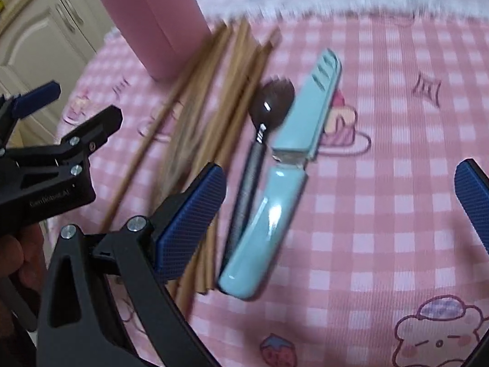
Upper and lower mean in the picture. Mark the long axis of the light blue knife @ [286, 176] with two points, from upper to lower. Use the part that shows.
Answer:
[335, 51] and [241, 299]
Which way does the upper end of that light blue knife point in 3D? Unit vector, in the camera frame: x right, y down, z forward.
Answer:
x=0.40, y=-0.90, z=0.19
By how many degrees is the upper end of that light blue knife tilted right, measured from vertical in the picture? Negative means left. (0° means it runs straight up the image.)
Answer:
21
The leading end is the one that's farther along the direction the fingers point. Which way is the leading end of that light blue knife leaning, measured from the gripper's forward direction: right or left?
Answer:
right
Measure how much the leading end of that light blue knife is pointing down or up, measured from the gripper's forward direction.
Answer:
36° up
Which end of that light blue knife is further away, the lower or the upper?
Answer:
upper
